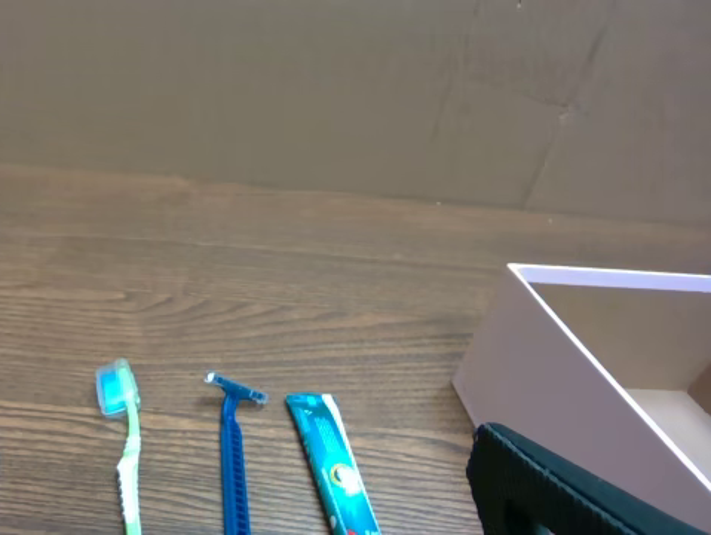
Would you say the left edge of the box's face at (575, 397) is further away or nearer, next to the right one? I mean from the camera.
further away
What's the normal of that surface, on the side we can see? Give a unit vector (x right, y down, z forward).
(-0.96, -0.07, -0.28)
